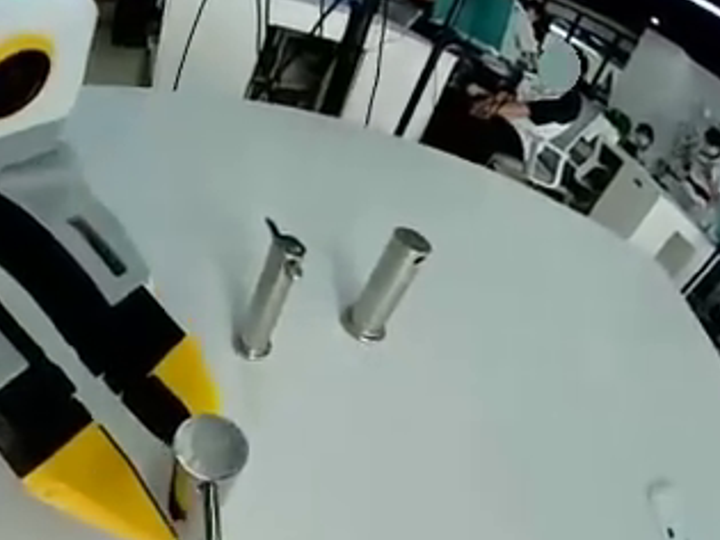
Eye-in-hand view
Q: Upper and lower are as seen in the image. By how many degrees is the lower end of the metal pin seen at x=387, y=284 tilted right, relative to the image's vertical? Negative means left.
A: -29
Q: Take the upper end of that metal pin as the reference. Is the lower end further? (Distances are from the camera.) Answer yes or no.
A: Yes
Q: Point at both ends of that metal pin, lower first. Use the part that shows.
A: x=356, y=337 and x=416, y=231
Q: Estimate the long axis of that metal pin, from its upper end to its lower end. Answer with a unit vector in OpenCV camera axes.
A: [-0.39, 0.75, 0.53]
